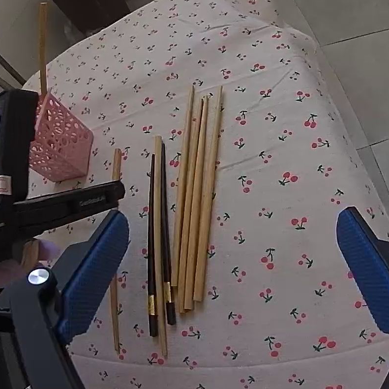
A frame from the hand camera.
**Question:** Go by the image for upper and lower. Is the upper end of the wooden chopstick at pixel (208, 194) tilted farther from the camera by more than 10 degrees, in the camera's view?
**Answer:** Yep.

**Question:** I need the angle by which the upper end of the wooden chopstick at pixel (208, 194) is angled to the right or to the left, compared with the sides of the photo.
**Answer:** 6 degrees right.

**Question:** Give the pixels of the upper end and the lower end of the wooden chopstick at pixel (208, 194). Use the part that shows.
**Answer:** (221, 86) and (196, 301)

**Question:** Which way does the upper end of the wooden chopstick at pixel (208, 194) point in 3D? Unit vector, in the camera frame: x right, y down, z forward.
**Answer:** [0.13, -0.93, 0.33]

